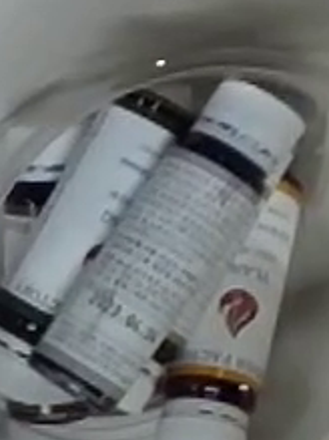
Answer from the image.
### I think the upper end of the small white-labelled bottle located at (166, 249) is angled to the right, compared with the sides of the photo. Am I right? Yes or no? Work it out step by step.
Ends: upper (270, 95); lower (69, 392)
Result: yes

